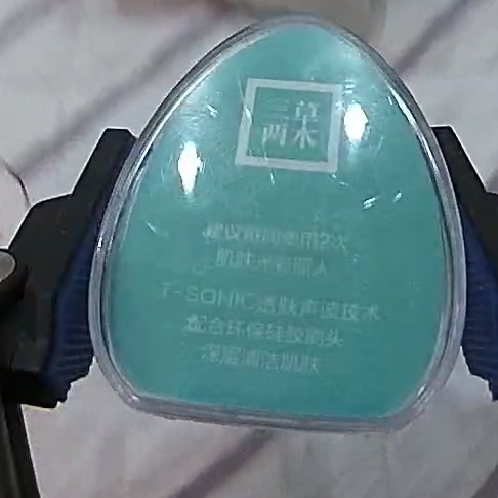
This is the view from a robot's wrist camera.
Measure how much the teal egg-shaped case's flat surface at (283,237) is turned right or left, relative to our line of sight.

left by 1°

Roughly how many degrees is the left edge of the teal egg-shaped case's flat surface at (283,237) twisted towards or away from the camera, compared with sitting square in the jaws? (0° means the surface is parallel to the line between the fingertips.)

away by 2°

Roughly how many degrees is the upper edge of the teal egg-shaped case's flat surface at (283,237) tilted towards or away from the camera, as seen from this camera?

away by 18°

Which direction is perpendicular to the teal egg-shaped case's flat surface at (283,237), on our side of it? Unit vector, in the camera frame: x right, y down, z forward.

(-0.06, -0.29, -0.95)

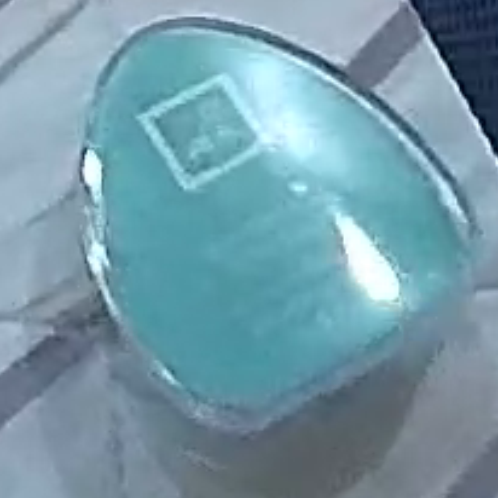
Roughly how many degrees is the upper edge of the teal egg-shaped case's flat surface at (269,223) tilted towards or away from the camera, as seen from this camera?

away by 23°

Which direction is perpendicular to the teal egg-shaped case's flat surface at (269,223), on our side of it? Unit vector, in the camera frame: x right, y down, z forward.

(0.11, -0.37, -0.92)

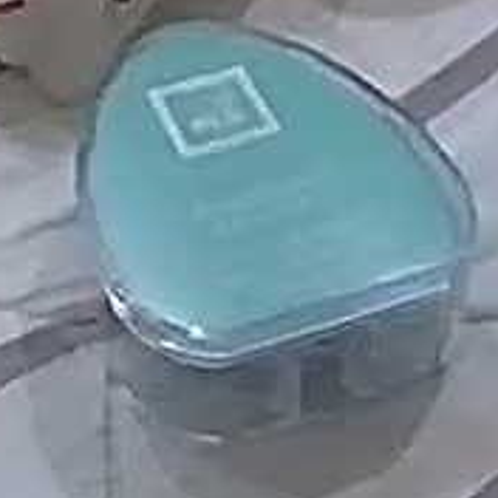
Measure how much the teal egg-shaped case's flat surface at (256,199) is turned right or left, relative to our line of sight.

0°

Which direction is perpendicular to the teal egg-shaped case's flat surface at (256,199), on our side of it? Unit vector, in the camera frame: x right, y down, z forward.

(0.00, -0.62, -0.79)

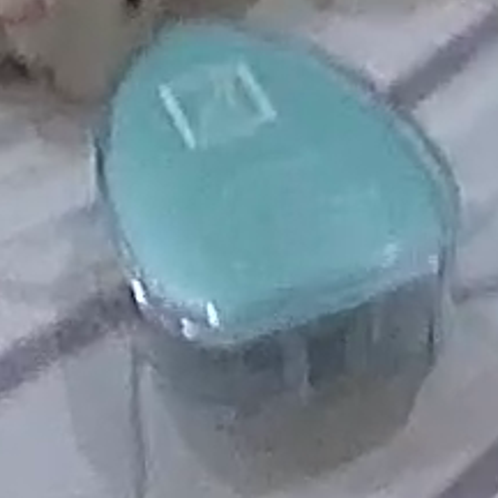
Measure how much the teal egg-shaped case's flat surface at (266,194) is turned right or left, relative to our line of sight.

left by 2°

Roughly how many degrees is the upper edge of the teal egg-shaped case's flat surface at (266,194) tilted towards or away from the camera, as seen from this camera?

away by 40°

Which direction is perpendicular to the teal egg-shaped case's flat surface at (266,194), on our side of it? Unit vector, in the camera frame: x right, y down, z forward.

(-0.03, -0.61, -0.79)

